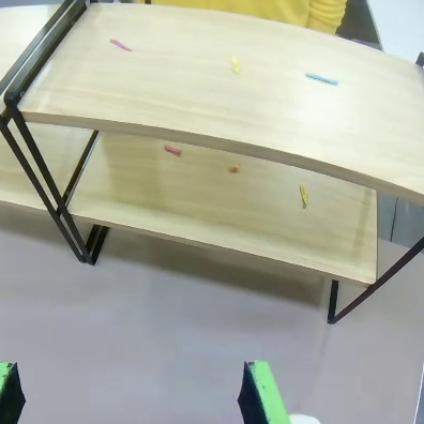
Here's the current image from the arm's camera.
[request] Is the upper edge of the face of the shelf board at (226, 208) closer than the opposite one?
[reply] No
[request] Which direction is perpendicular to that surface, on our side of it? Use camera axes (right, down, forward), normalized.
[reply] x=0.07, y=-0.51, z=-0.86
